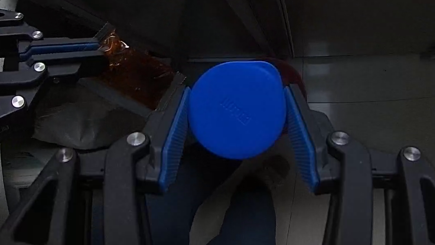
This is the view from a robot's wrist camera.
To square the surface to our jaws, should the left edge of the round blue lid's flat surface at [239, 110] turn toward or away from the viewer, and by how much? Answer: turn it 3° toward the viewer
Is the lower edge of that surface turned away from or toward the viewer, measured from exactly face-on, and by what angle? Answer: 6° away
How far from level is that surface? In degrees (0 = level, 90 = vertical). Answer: 14°
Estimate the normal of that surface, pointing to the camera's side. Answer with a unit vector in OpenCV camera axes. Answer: x=-0.12, y=0.15, z=-0.98
